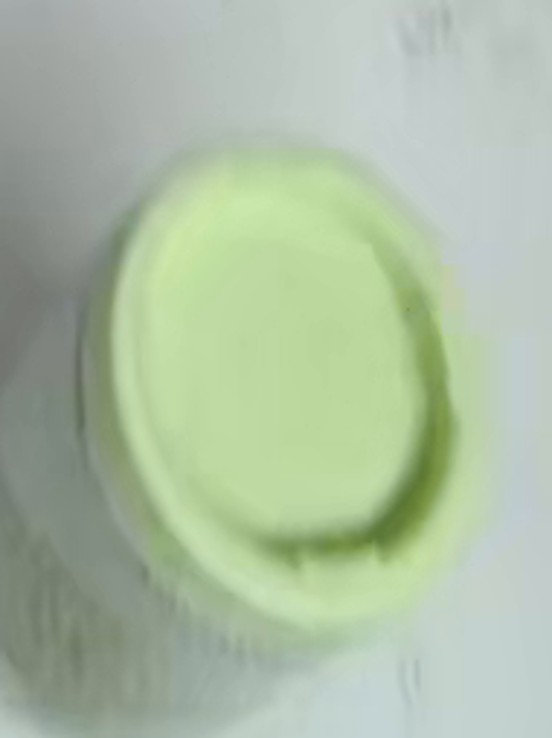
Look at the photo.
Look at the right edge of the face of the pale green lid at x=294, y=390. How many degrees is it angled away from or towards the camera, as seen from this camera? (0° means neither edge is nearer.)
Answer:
Away by 27 degrees
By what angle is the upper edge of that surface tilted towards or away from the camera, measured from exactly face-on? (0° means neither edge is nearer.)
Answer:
Away by 19 degrees
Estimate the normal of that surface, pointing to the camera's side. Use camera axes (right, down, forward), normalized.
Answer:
(0.43, -0.30, -0.85)
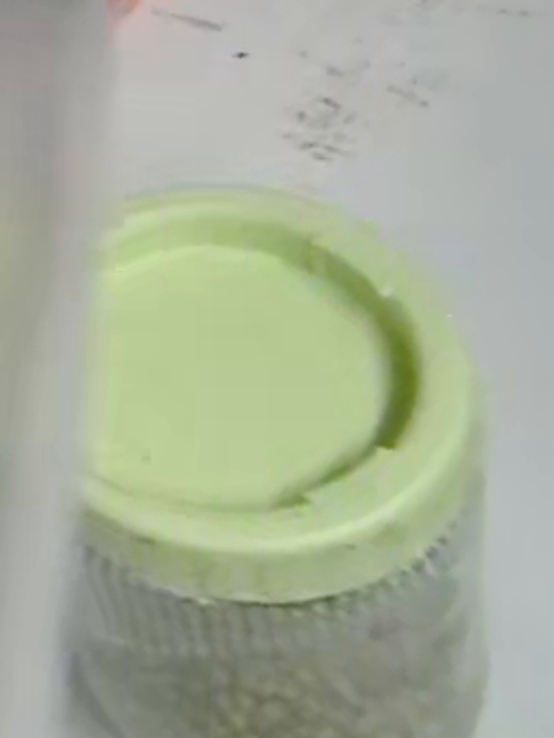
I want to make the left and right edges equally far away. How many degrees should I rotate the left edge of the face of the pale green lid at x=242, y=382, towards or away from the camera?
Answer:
Turn it towards the camera by 4 degrees
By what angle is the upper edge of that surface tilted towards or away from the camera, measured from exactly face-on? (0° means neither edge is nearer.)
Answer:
Away by 35 degrees
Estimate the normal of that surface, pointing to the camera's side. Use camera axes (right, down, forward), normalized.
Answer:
(-0.04, -0.58, -0.82)
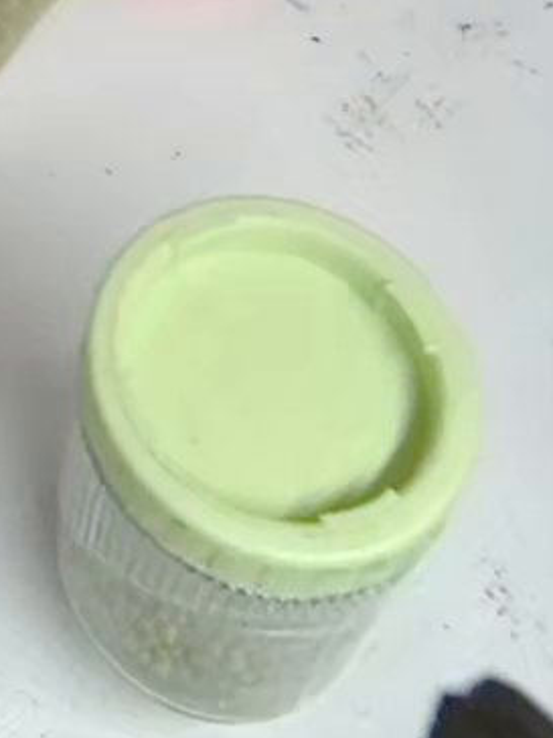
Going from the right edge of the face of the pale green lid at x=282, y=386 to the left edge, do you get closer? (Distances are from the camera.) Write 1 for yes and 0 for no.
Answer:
1
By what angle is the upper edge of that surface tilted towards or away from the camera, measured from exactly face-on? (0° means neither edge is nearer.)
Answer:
Away by 28 degrees
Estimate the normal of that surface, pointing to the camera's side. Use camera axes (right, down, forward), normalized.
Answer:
(0.19, -0.47, -0.86)
